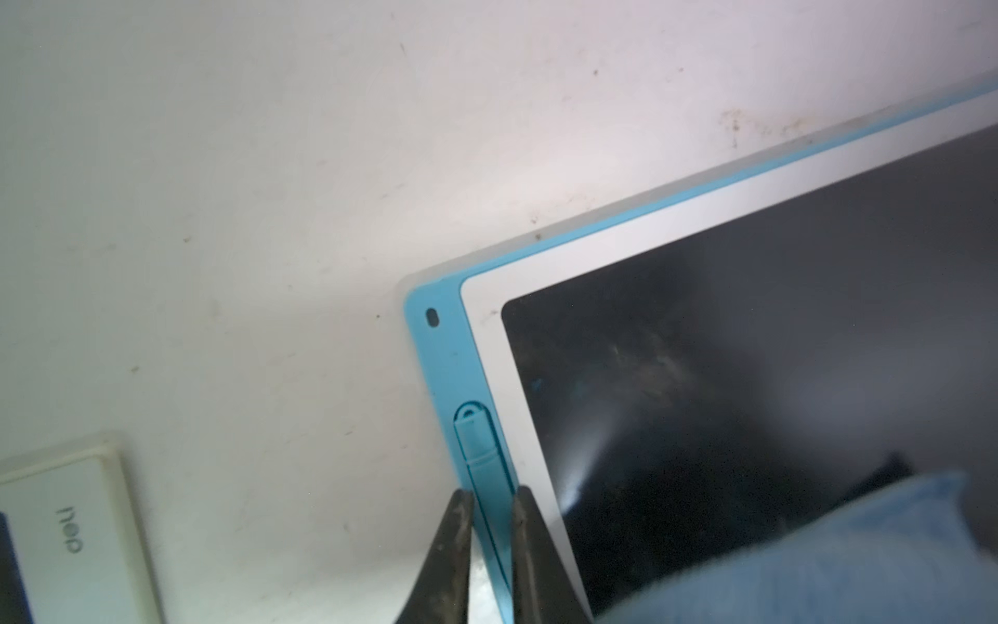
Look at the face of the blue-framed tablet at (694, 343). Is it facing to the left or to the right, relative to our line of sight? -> Right.
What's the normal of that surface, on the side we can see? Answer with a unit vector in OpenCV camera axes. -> (0.07, 0.03, -1.00)
